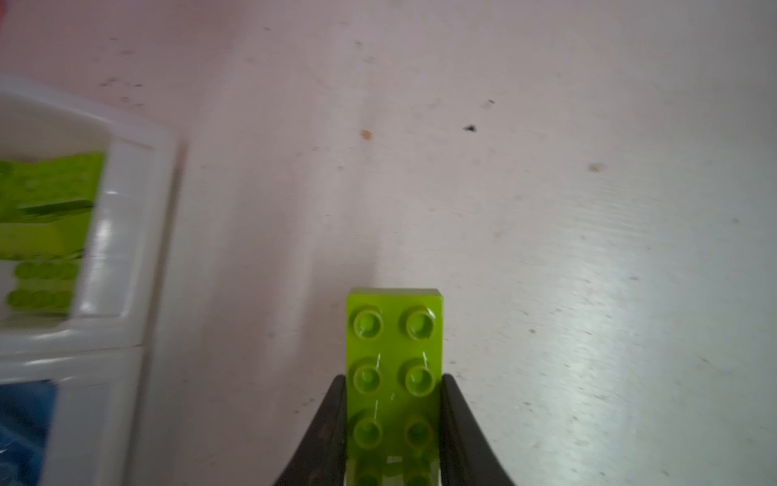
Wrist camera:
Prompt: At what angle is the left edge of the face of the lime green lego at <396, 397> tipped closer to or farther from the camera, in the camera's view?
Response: Closer by 3°

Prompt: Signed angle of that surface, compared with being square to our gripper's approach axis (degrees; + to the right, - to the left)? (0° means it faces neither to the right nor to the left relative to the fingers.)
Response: 1

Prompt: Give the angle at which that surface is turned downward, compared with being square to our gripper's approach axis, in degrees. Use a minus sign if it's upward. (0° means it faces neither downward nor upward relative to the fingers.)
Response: -27

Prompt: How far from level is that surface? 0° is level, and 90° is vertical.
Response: 14°

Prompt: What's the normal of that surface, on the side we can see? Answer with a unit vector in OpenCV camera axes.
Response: [0.02, 0.01, -1.00]

